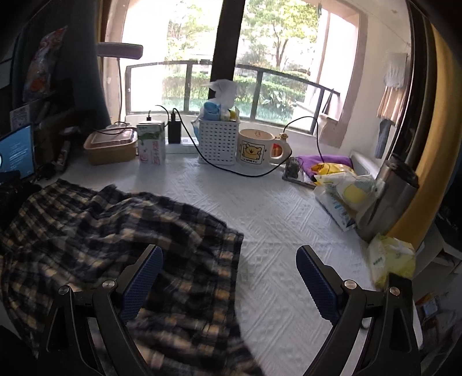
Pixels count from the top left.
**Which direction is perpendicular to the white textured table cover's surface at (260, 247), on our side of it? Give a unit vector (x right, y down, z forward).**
[0.10, -0.82, -0.57]

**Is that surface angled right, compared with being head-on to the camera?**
Yes

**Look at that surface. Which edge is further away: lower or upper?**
Upper

